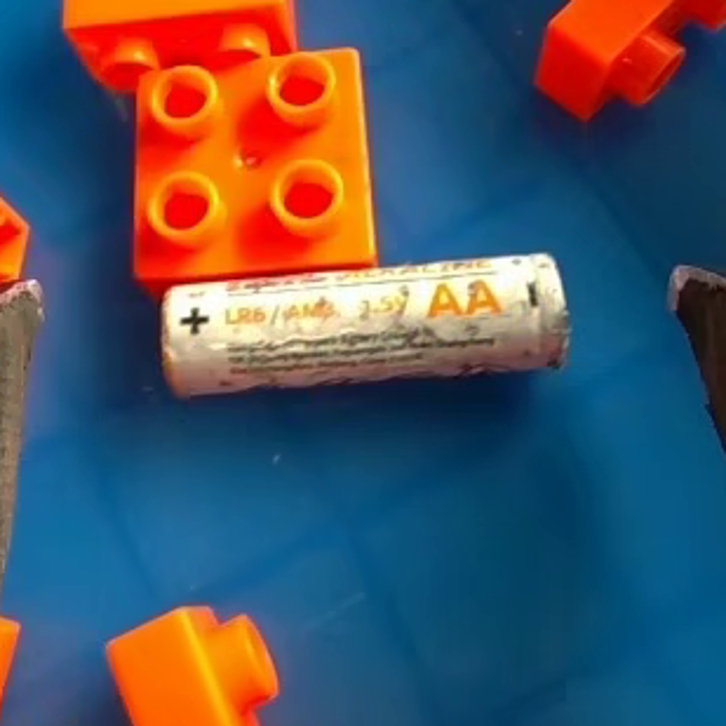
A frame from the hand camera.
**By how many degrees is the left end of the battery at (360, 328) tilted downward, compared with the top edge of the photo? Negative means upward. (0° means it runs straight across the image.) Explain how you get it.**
Ends: left (161, 345); right (567, 310)
Result: 5

